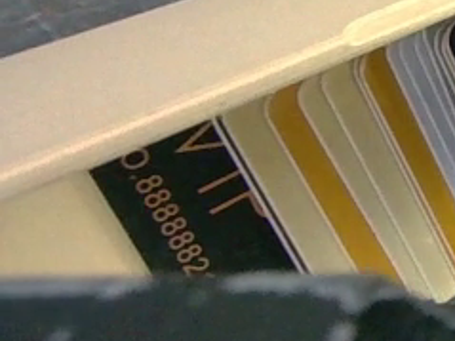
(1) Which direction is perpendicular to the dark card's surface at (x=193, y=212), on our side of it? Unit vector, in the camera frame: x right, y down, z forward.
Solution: [0.35, 0.27, -0.90]
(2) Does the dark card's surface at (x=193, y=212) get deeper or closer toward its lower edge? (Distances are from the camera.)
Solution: Deeper.
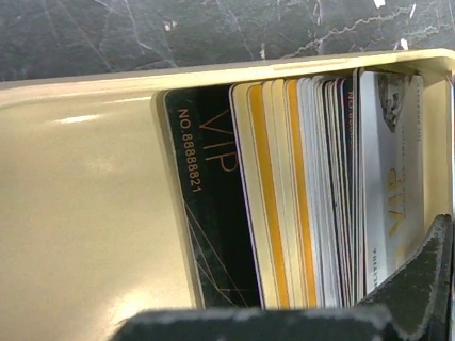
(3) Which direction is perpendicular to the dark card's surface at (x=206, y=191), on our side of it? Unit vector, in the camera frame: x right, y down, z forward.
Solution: [0.27, 0.18, -0.95]
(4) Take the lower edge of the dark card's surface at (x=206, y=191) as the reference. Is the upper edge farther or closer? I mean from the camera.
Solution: Closer.
